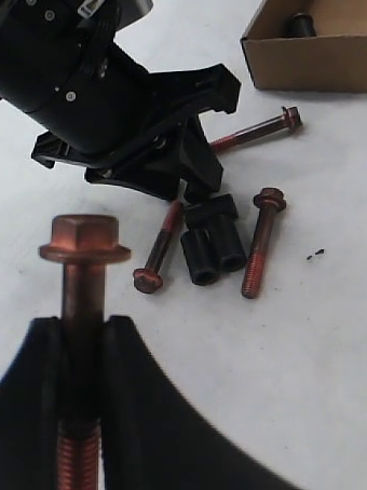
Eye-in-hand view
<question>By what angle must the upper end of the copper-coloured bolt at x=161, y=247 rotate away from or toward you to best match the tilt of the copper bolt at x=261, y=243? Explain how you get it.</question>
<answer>Ends: upper x=180, y=202; lower x=142, y=292
Axis, lower to upper (right, down, forward): x=0.31, y=-0.78, z=0.55
Other ends: upper x=273, y=187; lower x=248, y=298
Other axis, lower to upper: x=0.26, y=-0.86, z=0.44
Result: Turn it 7° toward me</answer>
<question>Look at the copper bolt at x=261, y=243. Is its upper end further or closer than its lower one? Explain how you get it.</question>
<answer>Ends: upper x=273, y=187; lower x=248, y=298
Axis, lower to upper (right, down, forward): x=0.26, y=-0.86, z=0.44
Result: Further</answer>
